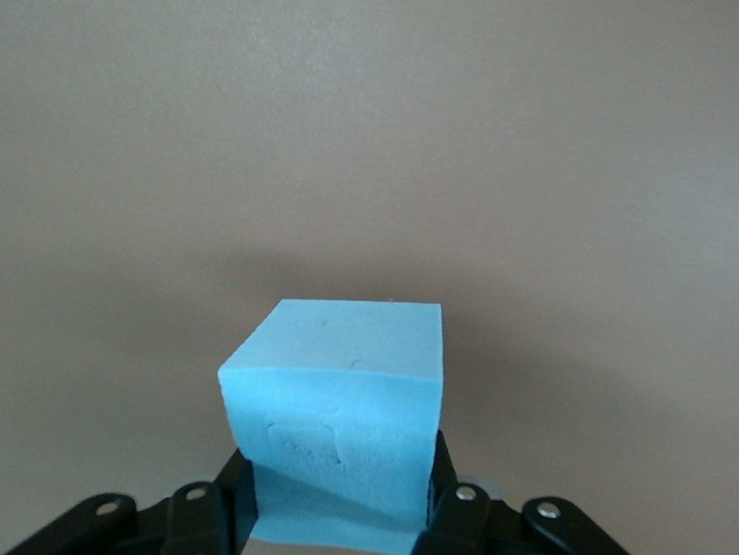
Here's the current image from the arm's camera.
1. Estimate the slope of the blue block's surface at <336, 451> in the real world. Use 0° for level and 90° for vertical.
6 deg
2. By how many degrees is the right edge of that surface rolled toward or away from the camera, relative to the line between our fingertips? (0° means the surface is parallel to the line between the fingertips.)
5 deg toward
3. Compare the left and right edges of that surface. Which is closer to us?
right
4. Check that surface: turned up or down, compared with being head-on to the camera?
down
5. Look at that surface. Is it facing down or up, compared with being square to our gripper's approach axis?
down
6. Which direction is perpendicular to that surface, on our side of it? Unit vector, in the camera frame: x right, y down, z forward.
(-0.09, 0.33, -0.94)
